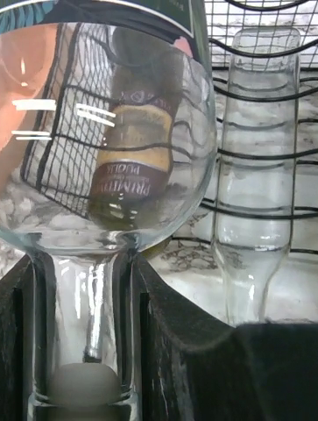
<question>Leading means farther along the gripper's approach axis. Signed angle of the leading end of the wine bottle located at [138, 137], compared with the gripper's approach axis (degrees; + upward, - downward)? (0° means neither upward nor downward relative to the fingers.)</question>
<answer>40</answer>
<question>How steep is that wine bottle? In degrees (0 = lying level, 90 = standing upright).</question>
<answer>15°</answer>
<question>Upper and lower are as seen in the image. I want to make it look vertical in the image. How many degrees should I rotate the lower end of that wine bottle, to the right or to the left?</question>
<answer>Turn it 12° right</answer>
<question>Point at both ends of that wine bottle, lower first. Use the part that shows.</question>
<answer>[119, 230] and [159, 34]</answer>
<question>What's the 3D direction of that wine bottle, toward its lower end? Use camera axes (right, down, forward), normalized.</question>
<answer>[-0.20, 0.98, -0.03]</answer>
